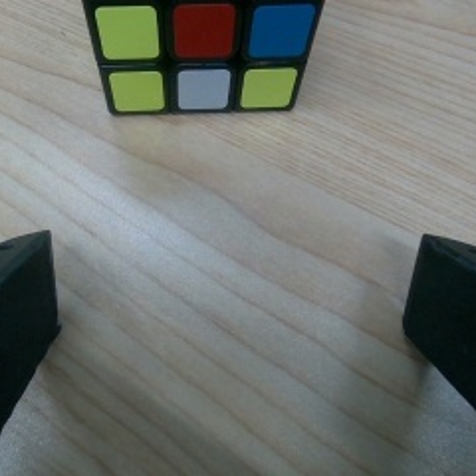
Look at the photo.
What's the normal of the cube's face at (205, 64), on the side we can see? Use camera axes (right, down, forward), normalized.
[0.09, 0.84, -0.53]
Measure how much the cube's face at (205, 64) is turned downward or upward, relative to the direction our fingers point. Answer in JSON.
{"direction": "down", "degrees": 39}
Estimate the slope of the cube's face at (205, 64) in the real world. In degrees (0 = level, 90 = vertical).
85 degrees
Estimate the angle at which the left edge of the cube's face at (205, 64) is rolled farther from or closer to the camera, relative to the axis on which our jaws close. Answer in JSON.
{"direction": "closer", "degrees": 2}
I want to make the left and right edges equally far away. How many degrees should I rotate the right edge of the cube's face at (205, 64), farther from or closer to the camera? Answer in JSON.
{"turn": "closer", "degrees": 4}
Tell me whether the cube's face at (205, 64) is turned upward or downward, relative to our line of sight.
Down
